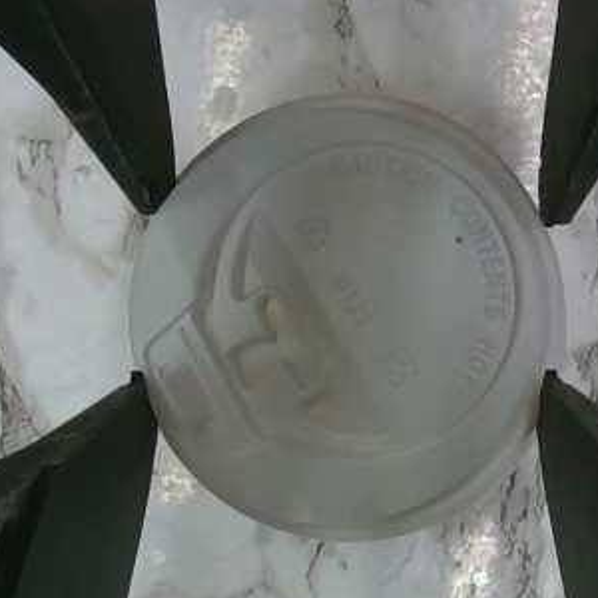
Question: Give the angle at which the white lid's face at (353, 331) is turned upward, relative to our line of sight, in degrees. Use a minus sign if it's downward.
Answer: 1

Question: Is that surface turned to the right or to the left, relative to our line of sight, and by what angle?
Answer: To the left by 3°

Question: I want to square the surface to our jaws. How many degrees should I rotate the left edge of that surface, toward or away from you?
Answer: Turn it toward me by 2°

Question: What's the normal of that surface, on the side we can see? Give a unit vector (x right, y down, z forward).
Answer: x=-0.13, y=-0.06, z=-0.99

